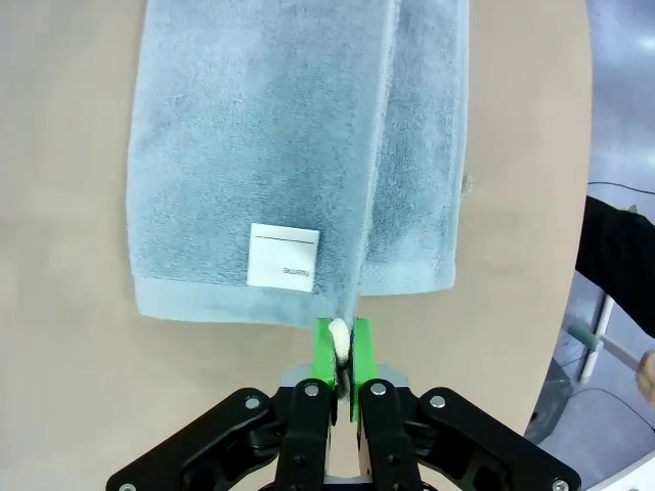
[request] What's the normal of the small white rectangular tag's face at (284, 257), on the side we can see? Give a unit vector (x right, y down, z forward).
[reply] [0.07, 0.17, -0.98]
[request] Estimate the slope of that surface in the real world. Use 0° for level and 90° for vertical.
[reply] 5°
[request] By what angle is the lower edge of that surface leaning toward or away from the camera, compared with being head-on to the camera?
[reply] Away by 12°
